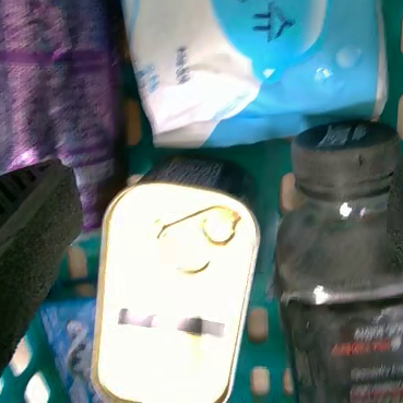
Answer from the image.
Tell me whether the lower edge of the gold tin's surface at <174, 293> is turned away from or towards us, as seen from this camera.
Away from us
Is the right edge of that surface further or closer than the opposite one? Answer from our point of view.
Closer
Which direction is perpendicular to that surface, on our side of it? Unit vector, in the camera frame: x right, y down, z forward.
(-0.14, 0.37, -0.92)
